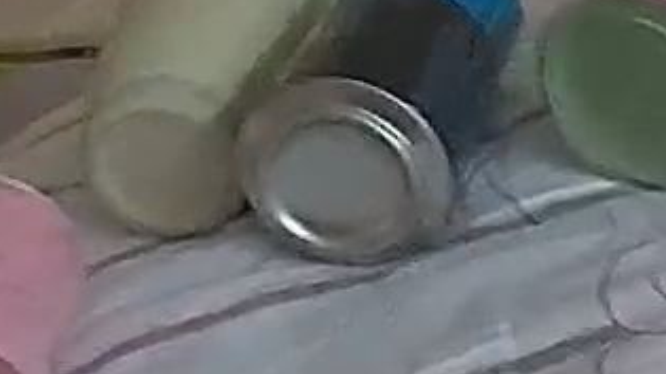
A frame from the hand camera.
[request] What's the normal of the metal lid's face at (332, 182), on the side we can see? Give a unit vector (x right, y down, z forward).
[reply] x=-0.34, y=0.47, z=-0.82
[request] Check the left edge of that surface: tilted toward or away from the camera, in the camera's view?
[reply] Away from the camera.
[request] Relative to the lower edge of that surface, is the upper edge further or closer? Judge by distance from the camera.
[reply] Closer.
